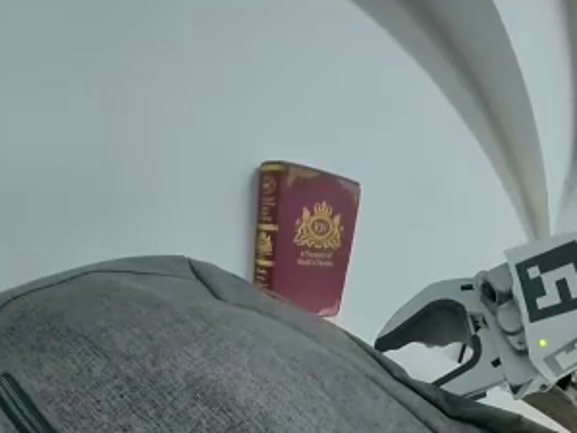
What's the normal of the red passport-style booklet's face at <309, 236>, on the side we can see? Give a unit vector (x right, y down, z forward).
[0.63, 0.01, -0.78]
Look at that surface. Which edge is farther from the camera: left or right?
the right edge
